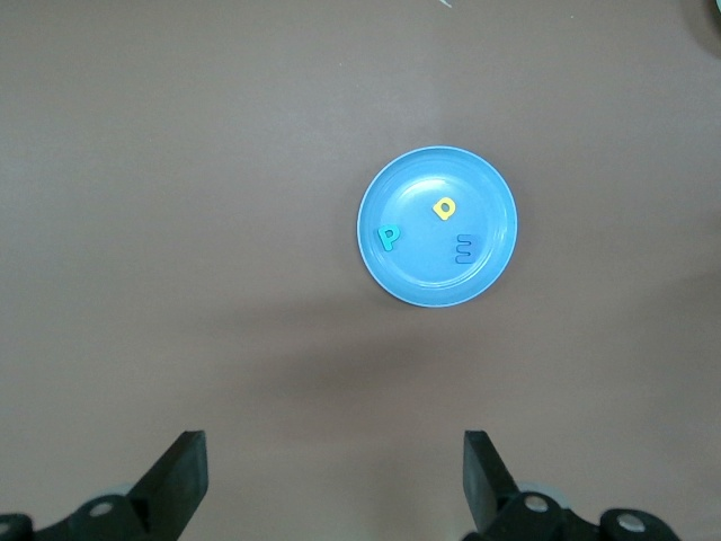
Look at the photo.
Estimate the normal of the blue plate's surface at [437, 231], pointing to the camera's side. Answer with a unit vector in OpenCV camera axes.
(0.03, 0.16, -0.99)

